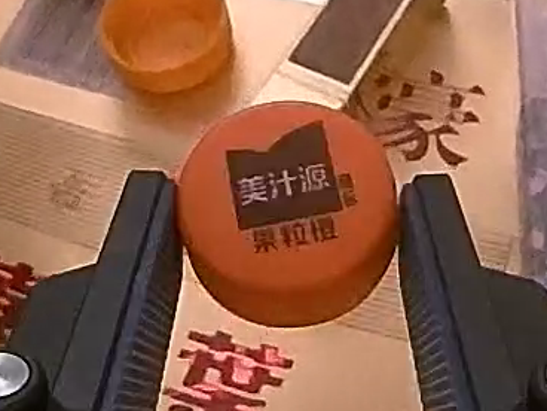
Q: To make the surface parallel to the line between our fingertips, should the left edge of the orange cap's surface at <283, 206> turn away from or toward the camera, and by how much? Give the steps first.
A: Normal (right, down, forward): x=-0.10, y=-0.41, z=-0.91
Line between the fingertips: x=1.00, y=0.01, z=-0.02
Result: Turn it toward the camera by 5 degrees
